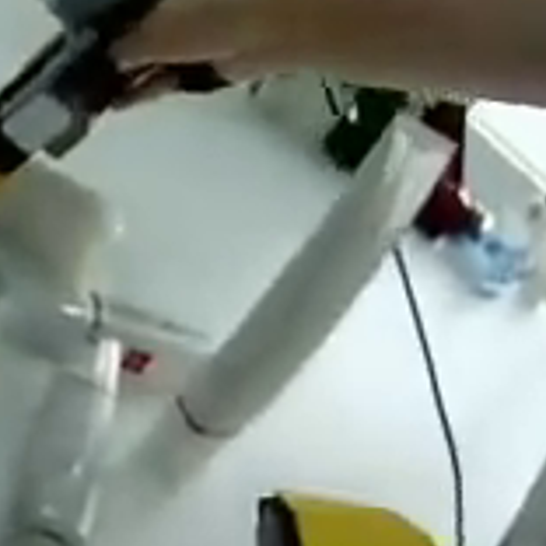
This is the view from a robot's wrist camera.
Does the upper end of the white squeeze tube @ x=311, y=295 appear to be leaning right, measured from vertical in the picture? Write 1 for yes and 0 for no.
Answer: 1
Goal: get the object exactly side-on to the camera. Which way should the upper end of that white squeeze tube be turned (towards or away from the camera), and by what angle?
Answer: turn it 20 deg away from the camera
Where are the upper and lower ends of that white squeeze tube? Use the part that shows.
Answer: x=429, y=125 and x=174, y=451
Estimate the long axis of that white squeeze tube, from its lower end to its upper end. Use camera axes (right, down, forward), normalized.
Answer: [0.59, -0.74, -0.32]
